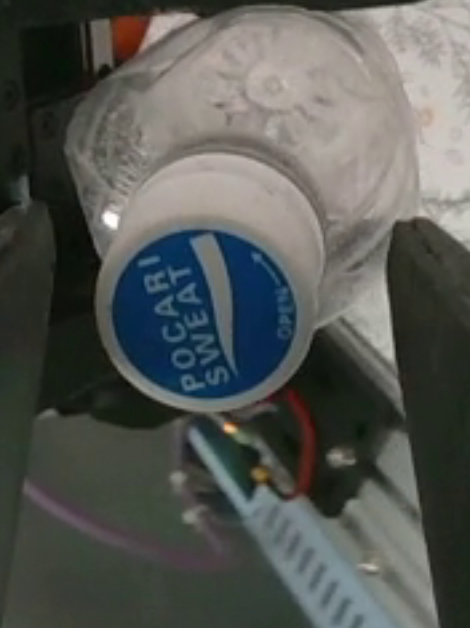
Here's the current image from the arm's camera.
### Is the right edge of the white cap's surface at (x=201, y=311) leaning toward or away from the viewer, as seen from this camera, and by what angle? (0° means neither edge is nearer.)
8 deg toward

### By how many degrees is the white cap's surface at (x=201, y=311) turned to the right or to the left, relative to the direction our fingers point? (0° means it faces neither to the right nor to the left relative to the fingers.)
7 deg left

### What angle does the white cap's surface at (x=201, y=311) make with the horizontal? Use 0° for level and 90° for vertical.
53 deg

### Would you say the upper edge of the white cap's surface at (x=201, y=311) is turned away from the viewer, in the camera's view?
nope

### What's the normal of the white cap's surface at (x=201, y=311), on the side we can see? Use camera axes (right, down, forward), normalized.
x=-0.09, y=0.41, z=-0.91

